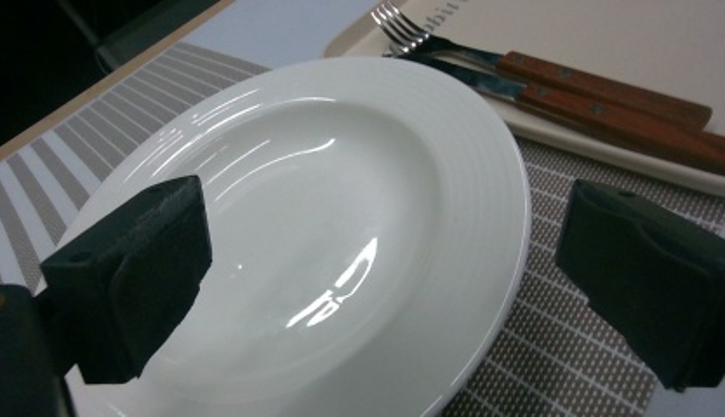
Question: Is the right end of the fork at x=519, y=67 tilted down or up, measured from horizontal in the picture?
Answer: down

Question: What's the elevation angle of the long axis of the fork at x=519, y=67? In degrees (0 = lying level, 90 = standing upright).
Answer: 2 deg

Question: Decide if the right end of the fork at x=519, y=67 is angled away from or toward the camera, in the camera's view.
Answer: toward

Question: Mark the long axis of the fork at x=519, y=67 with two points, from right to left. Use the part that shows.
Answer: x=710, y=117 and x=367, y=26

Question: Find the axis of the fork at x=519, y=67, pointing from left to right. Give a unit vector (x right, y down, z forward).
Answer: (0.58, 0.48, -0.66)

